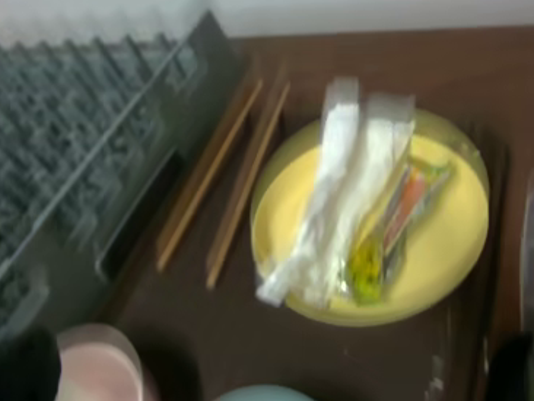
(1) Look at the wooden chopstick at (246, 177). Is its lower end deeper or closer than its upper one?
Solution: closer
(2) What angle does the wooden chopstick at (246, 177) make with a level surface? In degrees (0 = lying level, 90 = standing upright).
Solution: 0 deg
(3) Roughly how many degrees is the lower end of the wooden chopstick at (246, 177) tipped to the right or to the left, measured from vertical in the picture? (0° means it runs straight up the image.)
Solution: to the left by 20 deg
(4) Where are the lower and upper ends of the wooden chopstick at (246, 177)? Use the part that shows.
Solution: (206, 286) and (287, 67)
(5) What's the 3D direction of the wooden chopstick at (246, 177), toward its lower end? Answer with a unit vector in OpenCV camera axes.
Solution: (-0.26, 0.79, -0.56)
